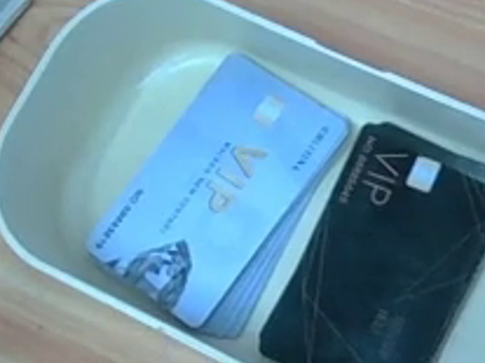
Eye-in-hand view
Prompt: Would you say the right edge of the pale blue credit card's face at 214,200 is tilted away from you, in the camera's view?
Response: no

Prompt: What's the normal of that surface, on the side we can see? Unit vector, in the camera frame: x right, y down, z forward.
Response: [-0.35, -0.34, -0.87]

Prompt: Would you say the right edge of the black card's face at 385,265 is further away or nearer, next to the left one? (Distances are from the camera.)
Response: nearer

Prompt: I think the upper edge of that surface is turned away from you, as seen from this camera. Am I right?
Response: yes

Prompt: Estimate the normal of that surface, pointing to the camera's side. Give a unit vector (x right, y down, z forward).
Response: [-0.34, -0.32, -0.88]

